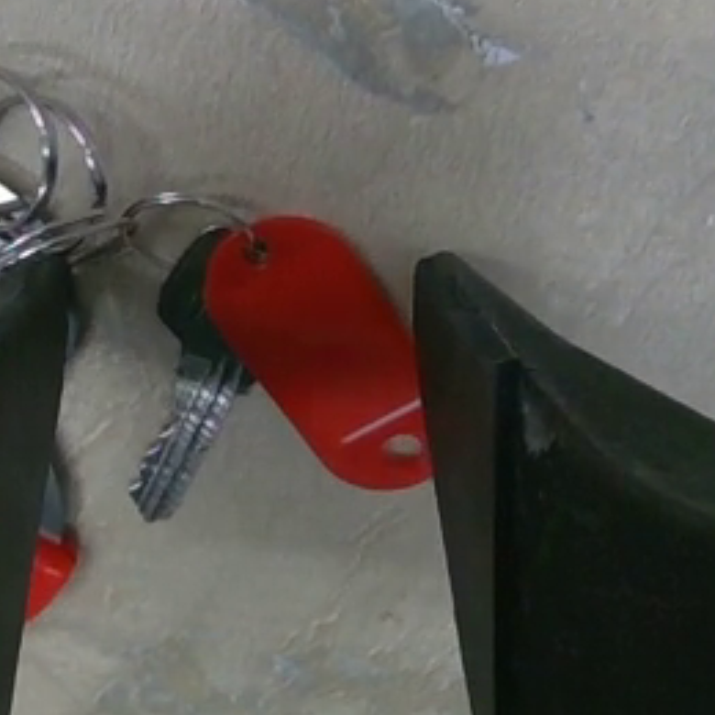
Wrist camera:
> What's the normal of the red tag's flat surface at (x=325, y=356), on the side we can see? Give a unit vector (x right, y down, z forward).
(0.03, 0.47, -0.88)
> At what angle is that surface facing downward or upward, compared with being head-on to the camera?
28° downward
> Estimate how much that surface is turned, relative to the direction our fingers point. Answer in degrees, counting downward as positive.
-34
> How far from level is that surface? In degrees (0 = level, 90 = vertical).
3°
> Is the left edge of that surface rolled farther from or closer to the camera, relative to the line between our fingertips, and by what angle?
3° farther from the camera
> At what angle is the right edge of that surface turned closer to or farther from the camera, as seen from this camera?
0°
